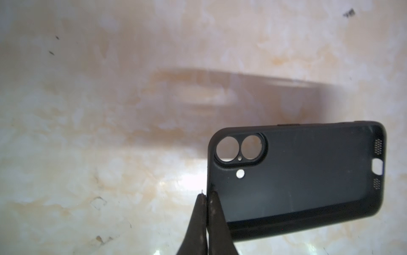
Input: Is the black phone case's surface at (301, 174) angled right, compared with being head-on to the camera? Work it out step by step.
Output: Normal (right, down, forward): [0.18, 0.15, -0.97]
Result: Yes
